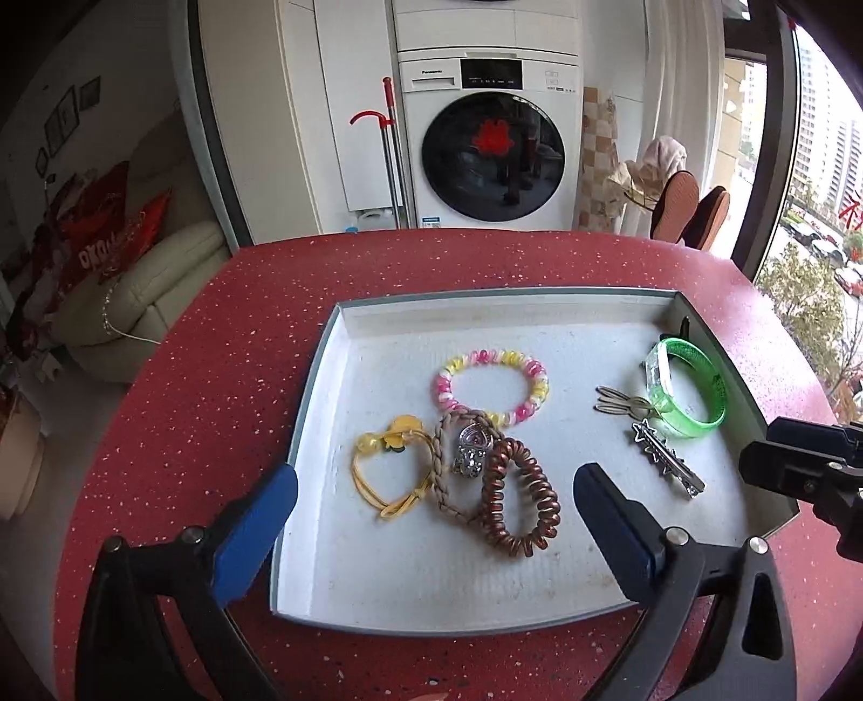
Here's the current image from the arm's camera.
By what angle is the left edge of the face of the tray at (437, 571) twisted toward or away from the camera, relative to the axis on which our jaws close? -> 5 degrees away
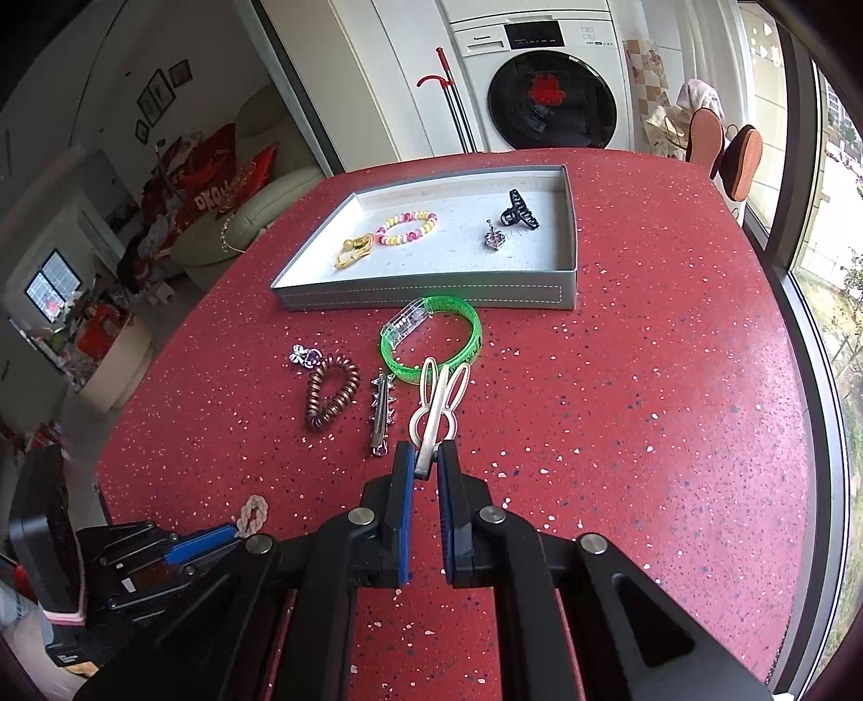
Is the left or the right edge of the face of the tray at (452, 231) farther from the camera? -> left
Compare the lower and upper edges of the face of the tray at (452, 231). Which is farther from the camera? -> upper
